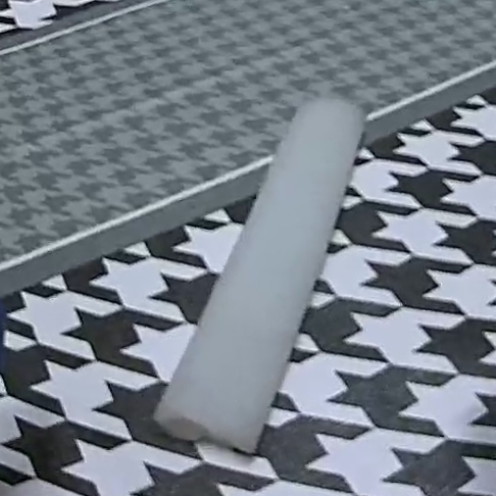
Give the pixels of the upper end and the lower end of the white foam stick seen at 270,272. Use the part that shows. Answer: 337,96 and 199,446
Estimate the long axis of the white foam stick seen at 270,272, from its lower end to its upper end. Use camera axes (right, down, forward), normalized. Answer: [0.33, -0.78, 0.53]
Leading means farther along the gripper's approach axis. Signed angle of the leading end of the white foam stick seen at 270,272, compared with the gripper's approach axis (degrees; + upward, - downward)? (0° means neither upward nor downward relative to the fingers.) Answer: 28
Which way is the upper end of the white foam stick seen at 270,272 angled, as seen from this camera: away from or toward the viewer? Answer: away from the viewer
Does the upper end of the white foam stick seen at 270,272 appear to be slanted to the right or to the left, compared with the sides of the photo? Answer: to the right
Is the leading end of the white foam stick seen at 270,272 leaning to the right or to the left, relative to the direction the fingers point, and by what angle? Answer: to the right by 21°
